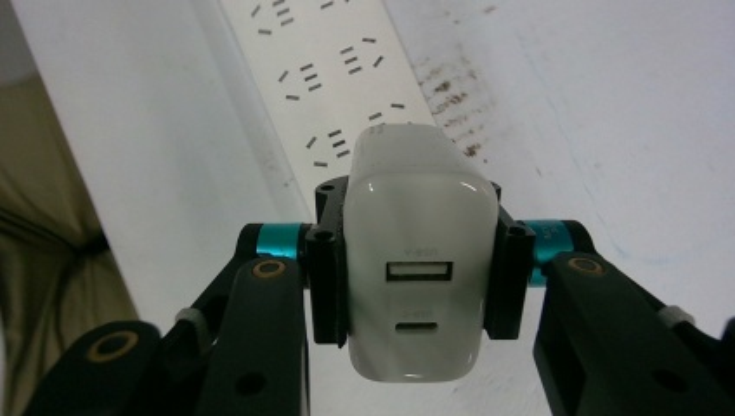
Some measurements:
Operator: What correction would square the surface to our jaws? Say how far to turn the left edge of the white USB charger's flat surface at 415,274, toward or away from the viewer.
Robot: 0°.
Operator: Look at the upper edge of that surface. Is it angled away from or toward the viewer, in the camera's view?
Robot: Toward the viewer.
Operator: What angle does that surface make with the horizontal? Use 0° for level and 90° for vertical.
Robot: 21°.
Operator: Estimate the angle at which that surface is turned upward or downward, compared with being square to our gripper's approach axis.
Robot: Downward by 2°.
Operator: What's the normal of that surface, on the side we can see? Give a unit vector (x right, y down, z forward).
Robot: (0.00, 0.34, -0.94)
